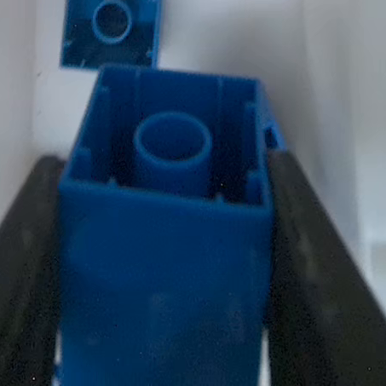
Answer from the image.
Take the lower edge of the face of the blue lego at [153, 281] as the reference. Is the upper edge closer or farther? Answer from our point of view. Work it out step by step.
Normal (right, down, forward): x=-0.01, y=0.52, z=-0.85
Result: Closer.
